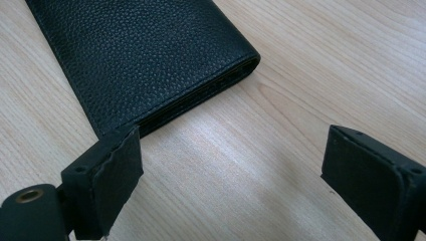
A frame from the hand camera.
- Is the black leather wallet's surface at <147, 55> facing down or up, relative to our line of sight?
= Up
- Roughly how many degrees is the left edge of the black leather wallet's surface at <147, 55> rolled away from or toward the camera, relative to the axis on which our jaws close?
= 1° toward the camera
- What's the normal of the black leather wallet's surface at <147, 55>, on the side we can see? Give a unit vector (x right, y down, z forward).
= [0.02, -0.34, -0.94]
